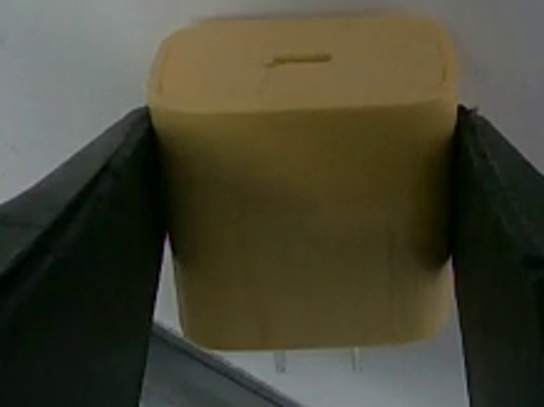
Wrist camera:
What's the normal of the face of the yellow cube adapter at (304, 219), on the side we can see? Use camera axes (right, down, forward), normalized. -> x=-0.07, y=0.55, z=-0.83
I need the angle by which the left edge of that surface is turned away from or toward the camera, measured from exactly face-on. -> Away by 3°
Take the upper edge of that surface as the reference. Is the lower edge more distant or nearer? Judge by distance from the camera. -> More distant
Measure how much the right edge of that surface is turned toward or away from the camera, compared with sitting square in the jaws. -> Away by 1°
